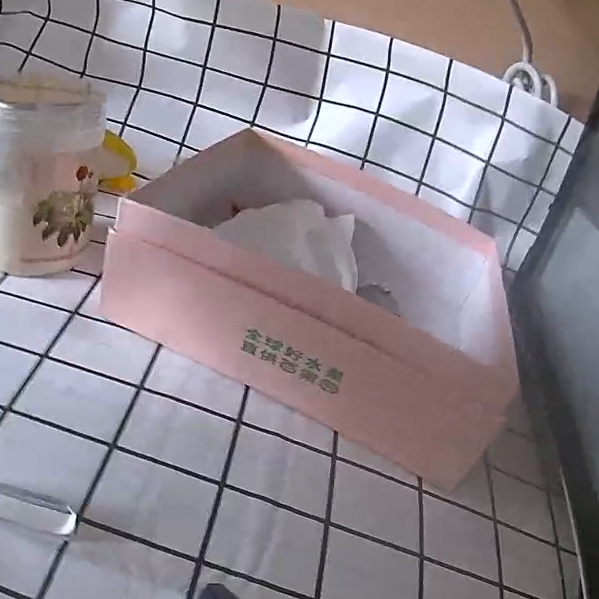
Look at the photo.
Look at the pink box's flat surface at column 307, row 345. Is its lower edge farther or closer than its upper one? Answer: Farther
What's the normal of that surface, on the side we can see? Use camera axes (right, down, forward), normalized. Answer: (-0.23, 0.39, -0.89)
